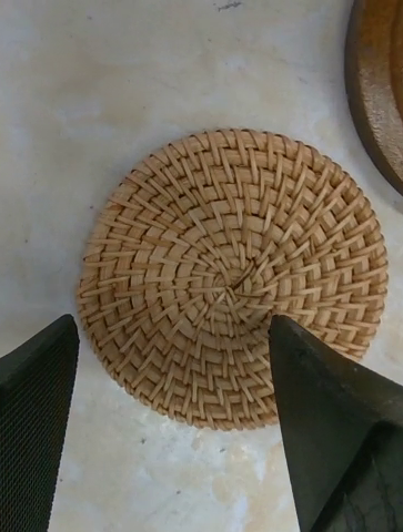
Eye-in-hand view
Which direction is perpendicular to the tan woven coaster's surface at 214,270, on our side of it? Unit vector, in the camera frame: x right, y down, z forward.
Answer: (0.02, 0.16, -0.99)
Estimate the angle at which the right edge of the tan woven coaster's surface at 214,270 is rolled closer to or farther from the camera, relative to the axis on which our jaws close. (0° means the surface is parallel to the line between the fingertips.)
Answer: Closer to the camera by 2 deg
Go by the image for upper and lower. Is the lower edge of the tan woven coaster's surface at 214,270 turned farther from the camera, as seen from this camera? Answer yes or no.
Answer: Yes
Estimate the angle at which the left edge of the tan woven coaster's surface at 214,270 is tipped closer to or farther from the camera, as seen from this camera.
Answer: Closer to the camera by 3 deg
